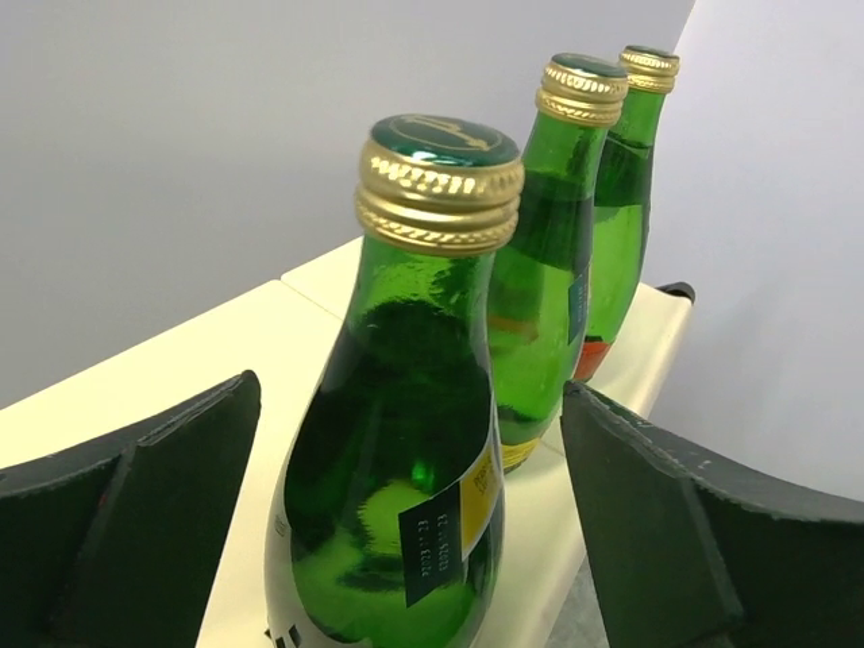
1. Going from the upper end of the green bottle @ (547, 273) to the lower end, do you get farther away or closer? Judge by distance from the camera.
farther away
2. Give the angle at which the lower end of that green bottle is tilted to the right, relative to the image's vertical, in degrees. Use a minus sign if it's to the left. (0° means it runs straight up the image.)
-8
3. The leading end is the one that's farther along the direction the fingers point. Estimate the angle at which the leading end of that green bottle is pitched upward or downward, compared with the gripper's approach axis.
65° up
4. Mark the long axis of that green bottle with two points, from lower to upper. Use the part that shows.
(518, 473) and (578, 54)
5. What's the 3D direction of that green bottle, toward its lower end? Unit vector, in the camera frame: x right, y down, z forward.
(-0.04, 0.90, 0.43)
